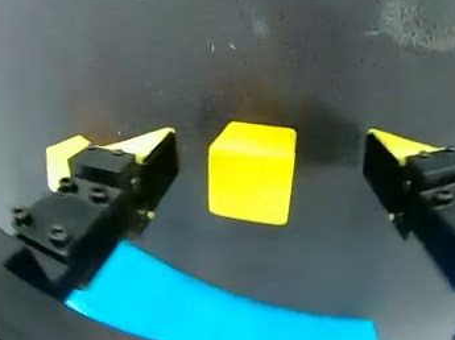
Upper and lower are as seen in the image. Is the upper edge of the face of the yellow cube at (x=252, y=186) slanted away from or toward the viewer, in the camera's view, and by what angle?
toward the viewer by 30°

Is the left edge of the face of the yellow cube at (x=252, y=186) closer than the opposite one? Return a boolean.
false

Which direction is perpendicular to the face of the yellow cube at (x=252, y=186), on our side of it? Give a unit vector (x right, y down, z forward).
x=-0.23, y=0.43, z=-0.87

